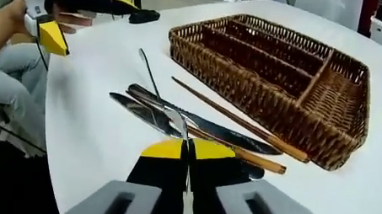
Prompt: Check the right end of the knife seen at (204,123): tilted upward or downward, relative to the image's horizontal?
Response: Down

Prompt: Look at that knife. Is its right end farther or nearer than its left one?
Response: Nearer

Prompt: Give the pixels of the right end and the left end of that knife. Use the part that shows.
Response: (280,155) and (129,85)

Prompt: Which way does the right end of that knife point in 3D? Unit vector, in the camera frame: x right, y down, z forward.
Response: (0.84, 0.39, -0.37)

